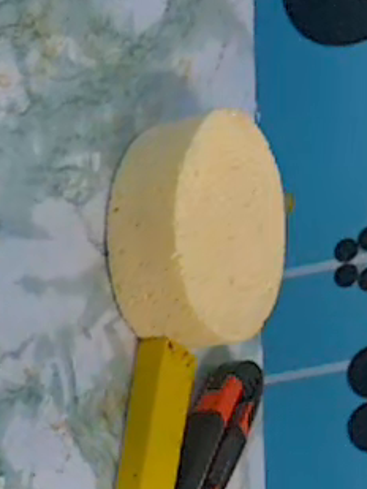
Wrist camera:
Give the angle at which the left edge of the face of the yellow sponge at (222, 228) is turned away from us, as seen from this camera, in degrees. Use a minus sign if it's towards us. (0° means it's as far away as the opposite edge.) -62
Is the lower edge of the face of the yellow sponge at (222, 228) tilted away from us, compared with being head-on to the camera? No.
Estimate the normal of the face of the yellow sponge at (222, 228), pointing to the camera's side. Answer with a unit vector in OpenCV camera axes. (0.86, -0.13, -0.50)
